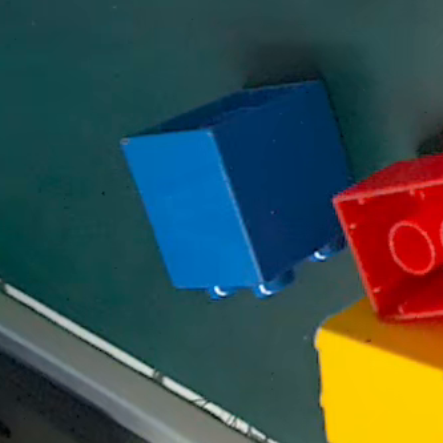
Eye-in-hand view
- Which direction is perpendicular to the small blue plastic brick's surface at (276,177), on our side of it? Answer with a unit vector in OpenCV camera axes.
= (0.56, 0.01, -0.83)
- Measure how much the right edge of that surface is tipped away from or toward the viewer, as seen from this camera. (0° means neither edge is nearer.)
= Away from the viewer by 37 degrees.
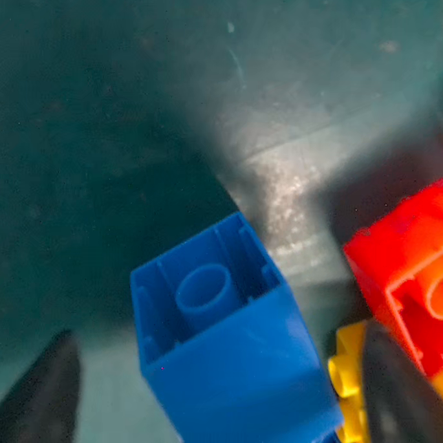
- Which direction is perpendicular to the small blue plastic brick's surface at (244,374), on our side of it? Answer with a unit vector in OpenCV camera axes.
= (0.24, 0.44, -0.87)
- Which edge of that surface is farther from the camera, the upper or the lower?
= The lower edge.
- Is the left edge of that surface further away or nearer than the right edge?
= Nearer.
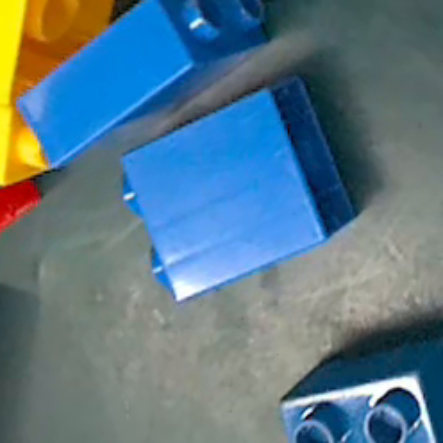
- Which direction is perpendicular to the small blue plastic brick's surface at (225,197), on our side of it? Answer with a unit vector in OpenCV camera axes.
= (-0.45, 0.26, -0.86)
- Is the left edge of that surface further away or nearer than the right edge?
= Further away.
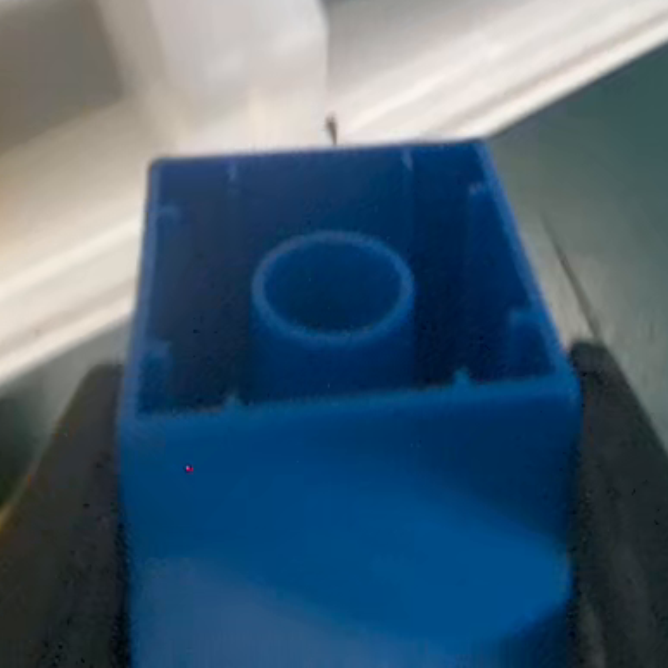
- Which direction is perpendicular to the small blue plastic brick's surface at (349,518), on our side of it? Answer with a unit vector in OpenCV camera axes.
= (0.08, 0.53, -0.85)
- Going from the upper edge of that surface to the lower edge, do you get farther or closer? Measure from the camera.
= Farther.
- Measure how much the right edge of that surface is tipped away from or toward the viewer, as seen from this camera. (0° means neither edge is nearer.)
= Away from the viewer by 6 degrees.
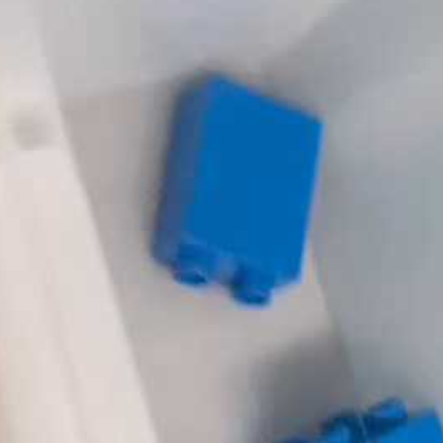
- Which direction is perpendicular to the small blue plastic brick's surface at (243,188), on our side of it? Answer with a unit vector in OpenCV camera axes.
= (0.49, -0.22, -0.84)
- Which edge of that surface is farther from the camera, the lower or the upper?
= The upper edge.
